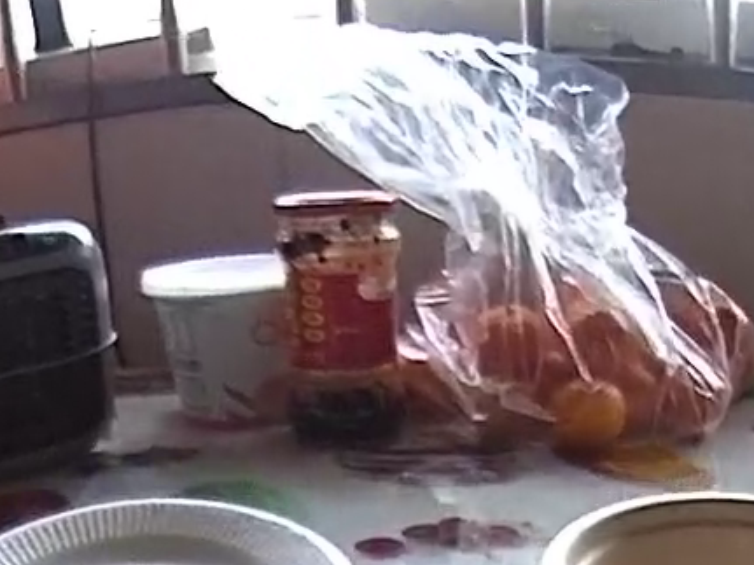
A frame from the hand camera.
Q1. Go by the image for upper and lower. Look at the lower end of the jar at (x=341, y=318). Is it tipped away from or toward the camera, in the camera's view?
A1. away

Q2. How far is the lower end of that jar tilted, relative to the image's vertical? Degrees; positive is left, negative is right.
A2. -1

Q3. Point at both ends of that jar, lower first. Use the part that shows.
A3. (x=343, y=445) and (x=339, y=191)

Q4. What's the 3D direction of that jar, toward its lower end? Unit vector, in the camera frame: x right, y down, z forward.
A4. (0.00, 0.99, 0.16)

